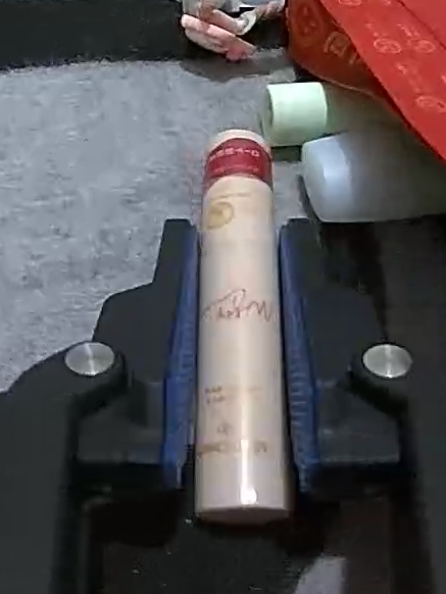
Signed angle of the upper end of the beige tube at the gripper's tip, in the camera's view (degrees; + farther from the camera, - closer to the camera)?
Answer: 36
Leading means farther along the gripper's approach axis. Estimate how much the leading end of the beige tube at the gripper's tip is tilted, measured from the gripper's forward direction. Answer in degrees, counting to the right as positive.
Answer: 1
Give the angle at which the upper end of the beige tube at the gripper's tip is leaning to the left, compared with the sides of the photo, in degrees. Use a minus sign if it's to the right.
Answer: 0
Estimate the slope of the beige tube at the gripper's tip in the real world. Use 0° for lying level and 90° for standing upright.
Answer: 5 degrees.
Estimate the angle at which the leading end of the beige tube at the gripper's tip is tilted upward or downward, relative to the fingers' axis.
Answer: Upward by 20 degrees.
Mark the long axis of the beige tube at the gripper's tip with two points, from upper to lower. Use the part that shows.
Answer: (241, 130) and (239, 523)
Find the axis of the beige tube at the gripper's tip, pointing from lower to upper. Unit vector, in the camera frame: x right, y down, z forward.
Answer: (0.03, -0.82, 0.57)
